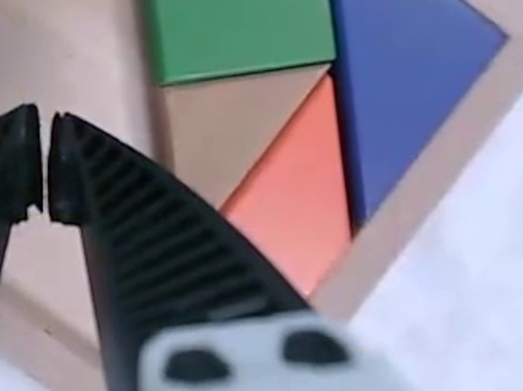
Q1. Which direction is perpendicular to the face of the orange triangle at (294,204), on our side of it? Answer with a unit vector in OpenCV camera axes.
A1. [0.27, 0.25, -0.93]

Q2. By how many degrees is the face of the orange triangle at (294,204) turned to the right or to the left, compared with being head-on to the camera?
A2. 19 degrees to the right

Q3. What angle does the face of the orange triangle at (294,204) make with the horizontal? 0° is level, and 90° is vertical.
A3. 1 degree

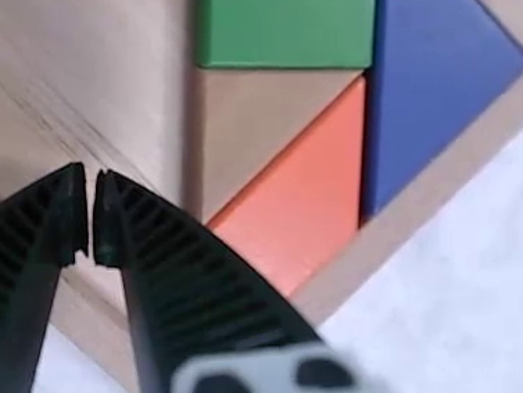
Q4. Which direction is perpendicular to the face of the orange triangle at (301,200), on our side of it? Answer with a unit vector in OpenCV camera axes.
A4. [0.30, 0.29, -0.91]

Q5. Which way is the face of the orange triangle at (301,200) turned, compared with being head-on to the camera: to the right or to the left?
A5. to the right

